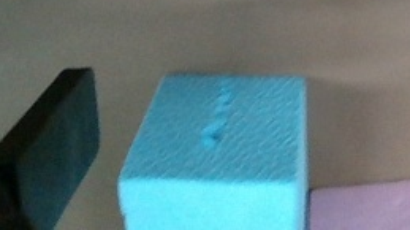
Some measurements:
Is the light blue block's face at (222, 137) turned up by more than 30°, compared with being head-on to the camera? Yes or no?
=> Yes
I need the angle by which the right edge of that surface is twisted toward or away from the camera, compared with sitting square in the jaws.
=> Away by 1°
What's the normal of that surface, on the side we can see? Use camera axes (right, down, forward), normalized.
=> [-0.07, -0.82, -0.57]
